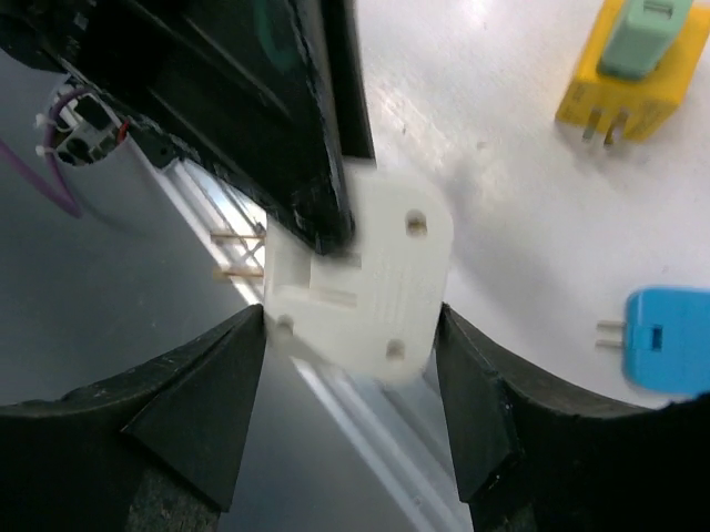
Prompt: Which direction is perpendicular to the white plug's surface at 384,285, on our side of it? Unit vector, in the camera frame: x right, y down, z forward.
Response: x=-0.17, y=0.27, z=-0.95

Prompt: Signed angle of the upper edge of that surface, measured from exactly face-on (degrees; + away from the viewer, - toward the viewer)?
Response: -18

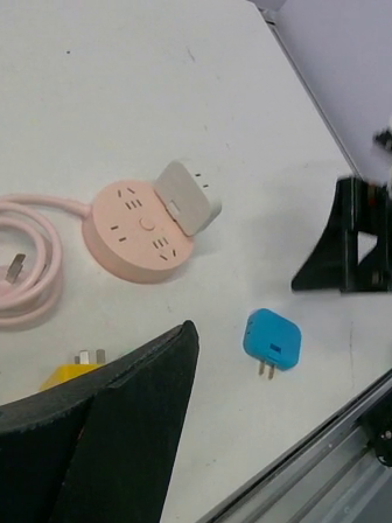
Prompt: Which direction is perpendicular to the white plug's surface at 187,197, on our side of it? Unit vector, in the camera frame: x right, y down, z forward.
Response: x=-0.72, y=0.36, z=-0.60

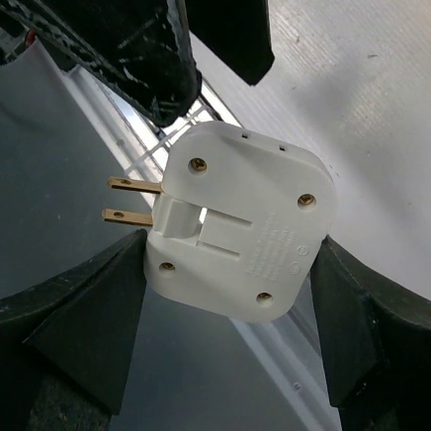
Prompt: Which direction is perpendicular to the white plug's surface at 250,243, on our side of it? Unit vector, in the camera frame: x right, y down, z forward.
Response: x=-0.11, y=0.43, z=-0.90

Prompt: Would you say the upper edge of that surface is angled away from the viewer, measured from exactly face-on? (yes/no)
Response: no

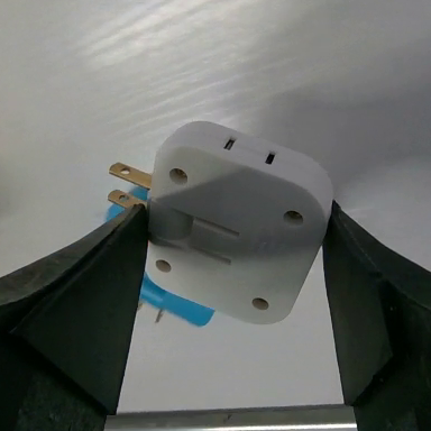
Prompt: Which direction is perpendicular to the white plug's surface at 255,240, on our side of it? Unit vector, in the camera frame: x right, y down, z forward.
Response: x=-0.31, y=0.59, z=-0.75

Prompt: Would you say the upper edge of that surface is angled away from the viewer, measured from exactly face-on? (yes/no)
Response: no

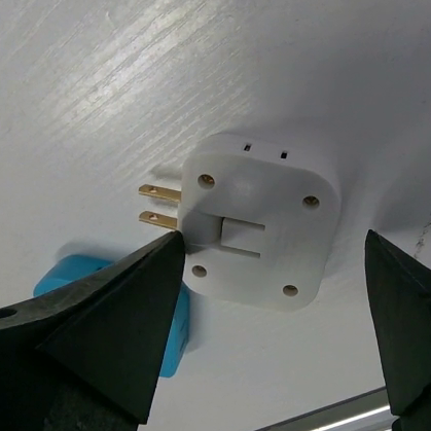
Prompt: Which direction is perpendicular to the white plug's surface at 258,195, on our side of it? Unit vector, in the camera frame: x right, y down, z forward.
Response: x=-0.27, y=0.49, z=-0.83

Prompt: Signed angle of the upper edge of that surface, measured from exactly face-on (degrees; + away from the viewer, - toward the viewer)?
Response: -27

